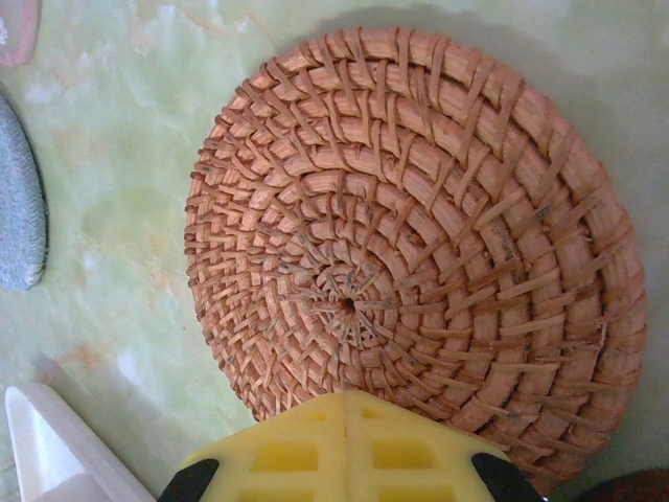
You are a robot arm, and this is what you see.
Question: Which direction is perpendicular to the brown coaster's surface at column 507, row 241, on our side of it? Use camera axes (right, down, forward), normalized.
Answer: (-0.58, 0.21, -0.79)

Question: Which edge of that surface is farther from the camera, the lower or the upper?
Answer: the lower edge

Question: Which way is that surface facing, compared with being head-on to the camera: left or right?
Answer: left

